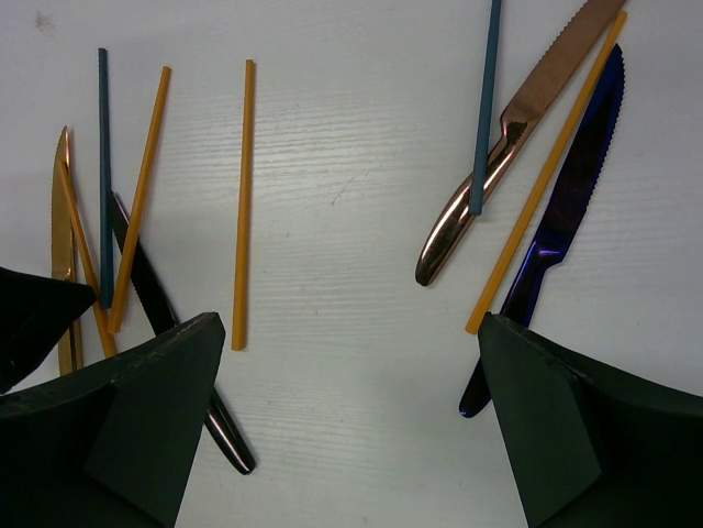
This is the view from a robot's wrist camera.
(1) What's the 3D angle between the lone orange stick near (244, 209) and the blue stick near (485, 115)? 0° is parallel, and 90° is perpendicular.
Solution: 6 degrees.
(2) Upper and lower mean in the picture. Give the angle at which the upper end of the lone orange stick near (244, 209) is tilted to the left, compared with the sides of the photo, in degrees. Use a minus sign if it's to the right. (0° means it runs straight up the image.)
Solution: -2
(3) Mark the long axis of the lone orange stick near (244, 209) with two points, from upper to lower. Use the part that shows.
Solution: (251, 59) and (239, 350)
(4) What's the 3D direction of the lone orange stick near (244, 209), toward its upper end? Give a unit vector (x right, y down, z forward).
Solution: x=0.04, y=-1.00, z=-0.02
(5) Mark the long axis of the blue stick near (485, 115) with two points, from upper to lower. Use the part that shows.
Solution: (497, 0) and (474, 216)
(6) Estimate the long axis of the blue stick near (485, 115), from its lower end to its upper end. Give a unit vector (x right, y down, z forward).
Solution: x=0.12, y=-0.99, z=0.03
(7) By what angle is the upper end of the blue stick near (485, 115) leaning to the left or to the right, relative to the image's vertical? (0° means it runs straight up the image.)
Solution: Right by 6 degrees.
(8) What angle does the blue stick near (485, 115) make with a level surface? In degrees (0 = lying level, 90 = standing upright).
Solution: 4 degrees.
